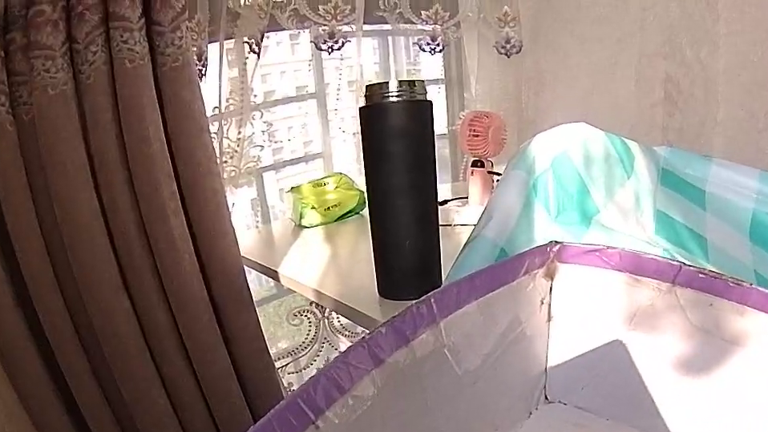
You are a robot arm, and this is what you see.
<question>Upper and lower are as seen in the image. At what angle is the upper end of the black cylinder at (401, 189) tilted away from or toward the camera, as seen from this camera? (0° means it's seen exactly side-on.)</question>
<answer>7° toward</answer>
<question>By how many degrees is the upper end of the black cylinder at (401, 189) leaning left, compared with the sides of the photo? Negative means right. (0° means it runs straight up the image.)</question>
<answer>3</answer>
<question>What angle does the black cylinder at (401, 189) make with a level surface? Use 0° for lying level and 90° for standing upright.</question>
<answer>85°</answer>
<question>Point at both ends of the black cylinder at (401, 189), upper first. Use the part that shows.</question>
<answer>(396, 81) and (408, 299)</answer>
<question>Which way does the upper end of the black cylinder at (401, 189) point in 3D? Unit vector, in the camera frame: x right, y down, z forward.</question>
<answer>(-0.09, -0.98, -0.16)</answer>
